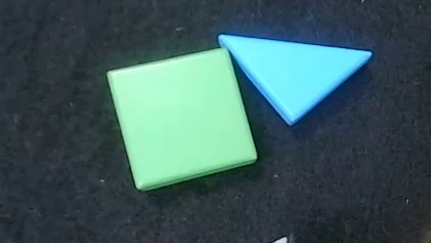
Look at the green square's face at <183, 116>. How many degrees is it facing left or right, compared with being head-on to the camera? 8 degrees left
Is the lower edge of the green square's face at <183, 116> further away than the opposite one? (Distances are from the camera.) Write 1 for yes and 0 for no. 0
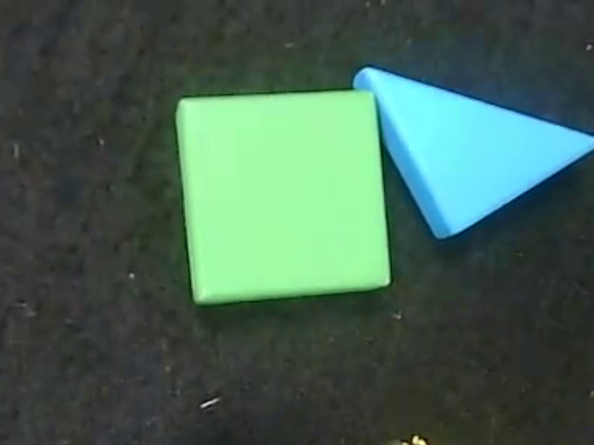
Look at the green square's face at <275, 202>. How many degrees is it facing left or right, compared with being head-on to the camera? 11 degrees right
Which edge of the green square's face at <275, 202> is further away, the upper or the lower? the upper edge
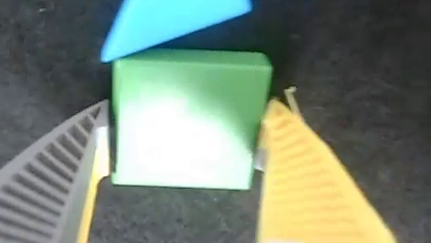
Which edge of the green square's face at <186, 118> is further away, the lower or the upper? the lower edge
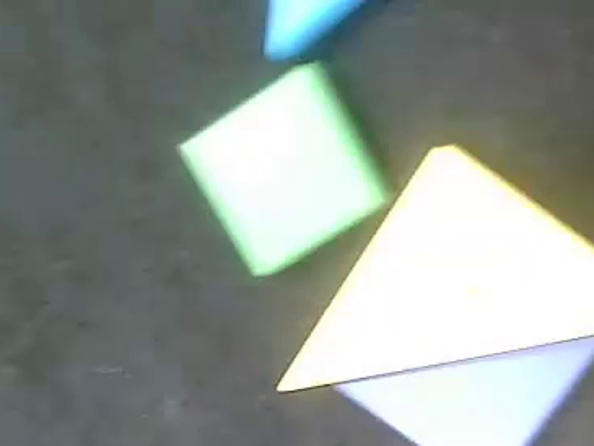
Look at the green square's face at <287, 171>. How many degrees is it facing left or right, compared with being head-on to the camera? 20 degrees left
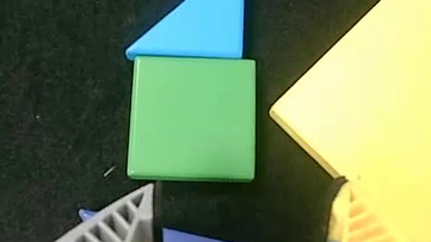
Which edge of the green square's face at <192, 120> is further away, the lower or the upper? the upper edge
